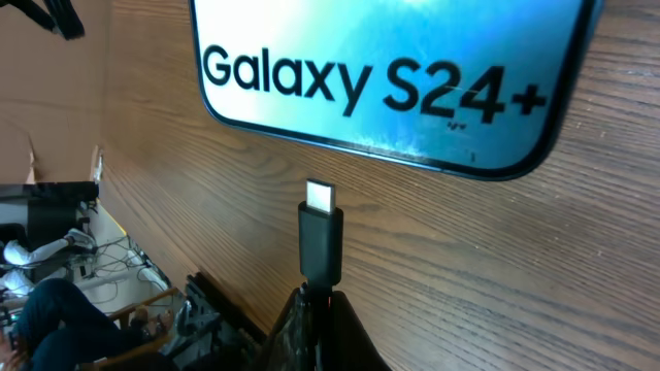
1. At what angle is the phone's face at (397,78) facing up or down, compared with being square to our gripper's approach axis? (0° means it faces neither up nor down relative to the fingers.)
Up by 4°
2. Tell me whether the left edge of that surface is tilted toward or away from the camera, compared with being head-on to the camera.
Away
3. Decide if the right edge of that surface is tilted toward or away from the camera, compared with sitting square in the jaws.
Toward
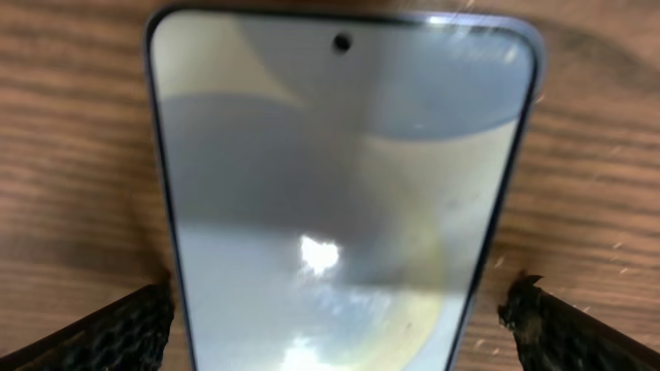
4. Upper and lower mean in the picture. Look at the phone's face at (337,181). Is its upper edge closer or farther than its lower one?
Closer
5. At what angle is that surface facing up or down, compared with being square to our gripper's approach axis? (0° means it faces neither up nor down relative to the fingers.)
Up by 2°
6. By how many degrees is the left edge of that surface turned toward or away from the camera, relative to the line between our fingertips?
Away by 1°
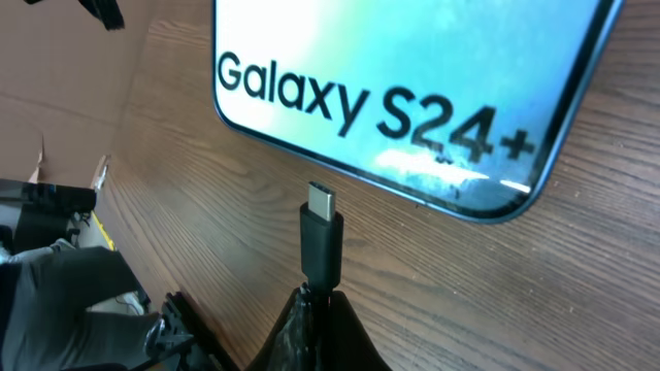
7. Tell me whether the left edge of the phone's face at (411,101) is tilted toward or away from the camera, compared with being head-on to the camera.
Away
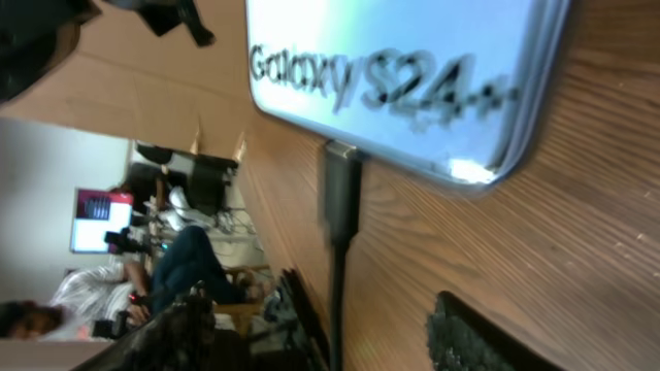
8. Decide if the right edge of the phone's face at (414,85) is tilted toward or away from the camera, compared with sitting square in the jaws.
Toward
